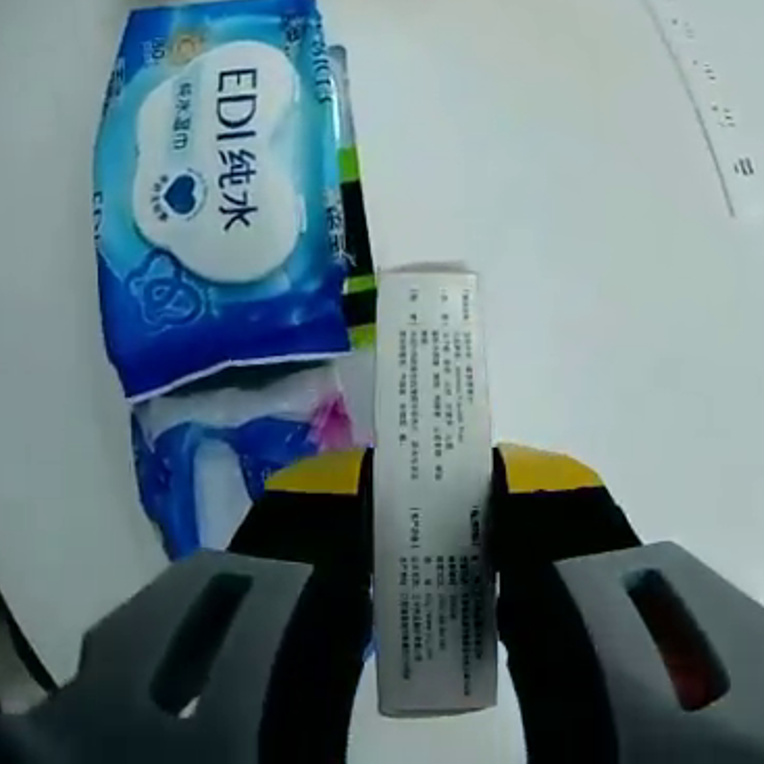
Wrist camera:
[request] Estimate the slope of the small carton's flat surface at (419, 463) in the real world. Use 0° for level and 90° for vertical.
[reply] 18°
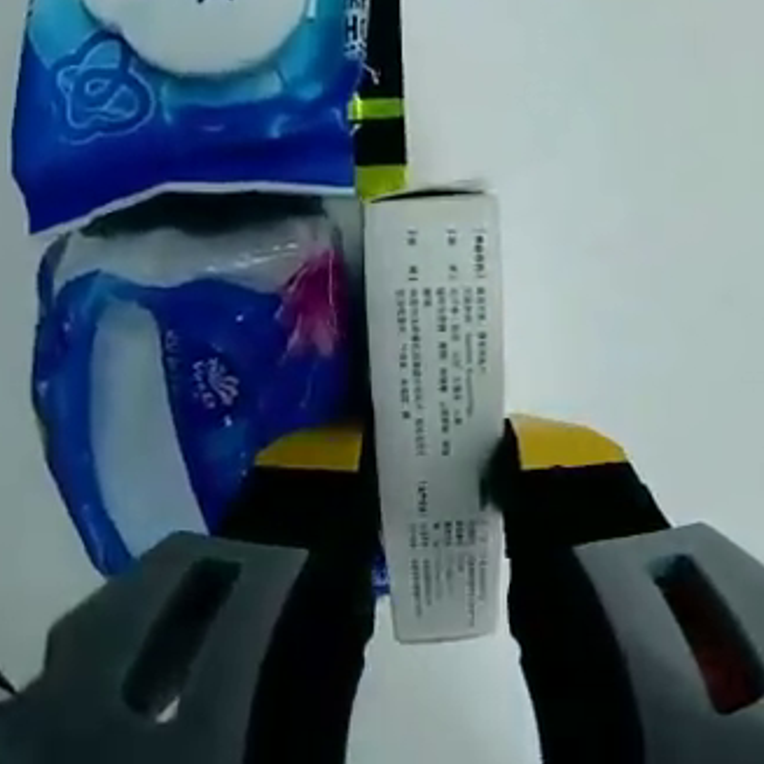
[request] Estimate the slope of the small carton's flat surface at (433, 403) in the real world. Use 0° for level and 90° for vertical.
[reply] 8°
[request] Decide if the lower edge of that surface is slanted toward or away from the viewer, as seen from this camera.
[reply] away
